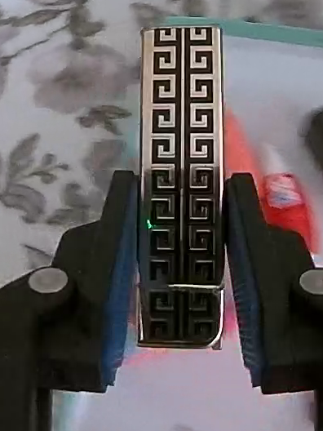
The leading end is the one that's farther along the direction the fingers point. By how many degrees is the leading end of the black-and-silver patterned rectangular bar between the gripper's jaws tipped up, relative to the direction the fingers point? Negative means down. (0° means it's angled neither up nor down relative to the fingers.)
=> 55
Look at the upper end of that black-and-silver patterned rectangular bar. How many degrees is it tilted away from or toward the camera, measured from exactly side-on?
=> 5° away from the camera
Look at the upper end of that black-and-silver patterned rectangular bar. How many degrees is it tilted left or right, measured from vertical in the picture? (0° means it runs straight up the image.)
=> 1° right
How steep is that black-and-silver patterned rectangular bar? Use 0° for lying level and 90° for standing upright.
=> 11°
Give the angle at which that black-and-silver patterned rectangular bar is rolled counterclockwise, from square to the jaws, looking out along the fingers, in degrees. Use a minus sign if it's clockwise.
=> -1
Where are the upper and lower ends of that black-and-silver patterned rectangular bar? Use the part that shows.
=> x=184, y=26 and x=181, y=347
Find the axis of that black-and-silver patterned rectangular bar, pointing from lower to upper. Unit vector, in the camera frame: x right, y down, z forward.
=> x=0.02, y=-1.00, z=0.02
